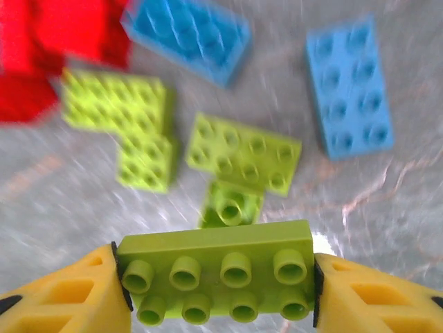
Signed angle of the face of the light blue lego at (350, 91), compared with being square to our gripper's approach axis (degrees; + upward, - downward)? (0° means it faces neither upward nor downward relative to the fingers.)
18
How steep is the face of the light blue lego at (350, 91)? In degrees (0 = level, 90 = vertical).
2°
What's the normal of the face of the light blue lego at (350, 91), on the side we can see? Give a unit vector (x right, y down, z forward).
(-0.23, 0.15, -0.96)
